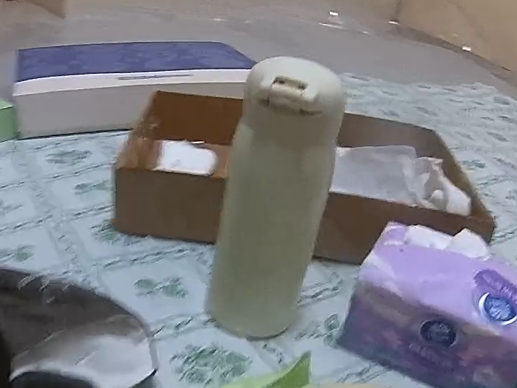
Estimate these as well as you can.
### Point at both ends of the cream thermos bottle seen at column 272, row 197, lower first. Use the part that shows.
column 244, row 336 and column 295, row 57

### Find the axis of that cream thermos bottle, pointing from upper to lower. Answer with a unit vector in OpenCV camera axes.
x=-0.16, y=0.90, z=0.40

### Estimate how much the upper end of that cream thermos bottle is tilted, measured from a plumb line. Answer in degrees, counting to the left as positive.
-1

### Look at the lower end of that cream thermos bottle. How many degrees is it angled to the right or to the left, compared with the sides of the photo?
to the left by 10°

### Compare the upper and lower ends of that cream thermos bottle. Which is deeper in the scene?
the lower end

